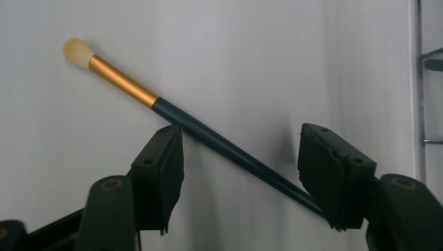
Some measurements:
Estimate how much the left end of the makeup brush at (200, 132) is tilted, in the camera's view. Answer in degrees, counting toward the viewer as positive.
0
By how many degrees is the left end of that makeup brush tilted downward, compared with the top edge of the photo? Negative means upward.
-33
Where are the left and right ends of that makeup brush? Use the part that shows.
(64, 43) and (325, 213)
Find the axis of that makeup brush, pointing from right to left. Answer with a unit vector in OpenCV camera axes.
(-0.83, -0.55, -0.06)
